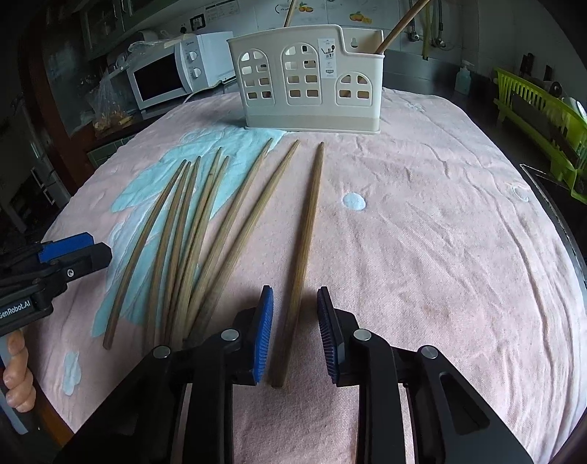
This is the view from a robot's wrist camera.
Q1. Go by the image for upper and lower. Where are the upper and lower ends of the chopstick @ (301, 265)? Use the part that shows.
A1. (322, 142) and (277, 388)

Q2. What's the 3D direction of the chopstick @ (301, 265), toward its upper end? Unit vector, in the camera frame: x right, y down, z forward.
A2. x=0.17, y=-0.77, z=0.62

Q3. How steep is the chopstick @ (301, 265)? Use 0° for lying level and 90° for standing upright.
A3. 1°

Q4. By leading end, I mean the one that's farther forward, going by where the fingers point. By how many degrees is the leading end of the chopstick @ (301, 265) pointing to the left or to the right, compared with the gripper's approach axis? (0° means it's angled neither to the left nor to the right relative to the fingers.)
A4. 12° to the right

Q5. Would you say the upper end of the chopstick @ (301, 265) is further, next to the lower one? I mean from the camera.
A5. yes

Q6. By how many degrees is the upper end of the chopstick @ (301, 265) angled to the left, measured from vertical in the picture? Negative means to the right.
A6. -10

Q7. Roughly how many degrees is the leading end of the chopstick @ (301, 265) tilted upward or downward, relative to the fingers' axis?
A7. 37° upward

